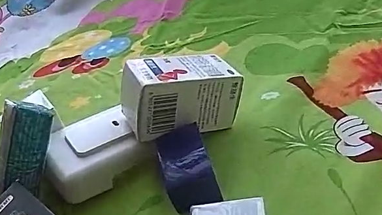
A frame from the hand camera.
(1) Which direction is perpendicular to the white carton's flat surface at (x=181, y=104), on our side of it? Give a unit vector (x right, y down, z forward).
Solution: [0.42, 0.44, -0.80]
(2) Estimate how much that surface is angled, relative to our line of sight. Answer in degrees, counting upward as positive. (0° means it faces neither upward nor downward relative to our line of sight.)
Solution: -28
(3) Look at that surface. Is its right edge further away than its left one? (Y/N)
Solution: Y
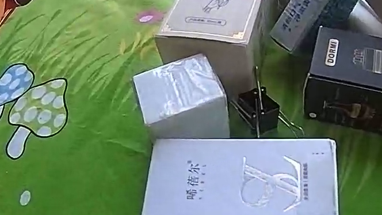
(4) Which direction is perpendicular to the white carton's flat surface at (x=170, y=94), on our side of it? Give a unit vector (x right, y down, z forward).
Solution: [-0.18, -0.56, -0.81]
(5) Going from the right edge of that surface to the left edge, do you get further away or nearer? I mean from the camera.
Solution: further away
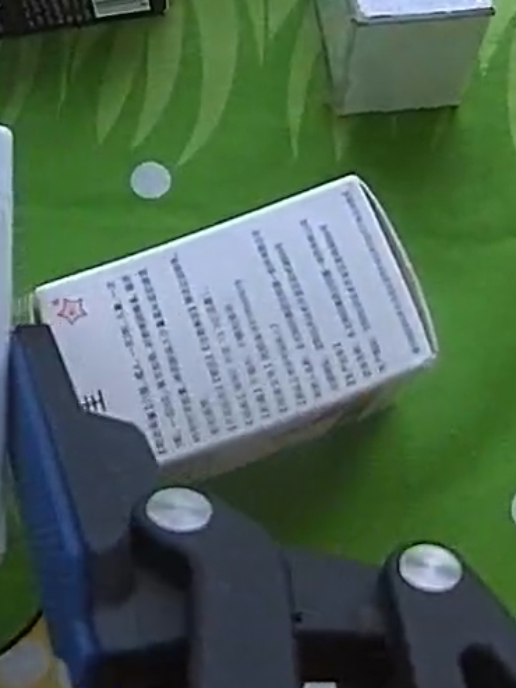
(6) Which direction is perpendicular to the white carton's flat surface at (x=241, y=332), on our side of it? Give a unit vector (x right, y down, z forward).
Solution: [0.08, -0.29, -0.95]
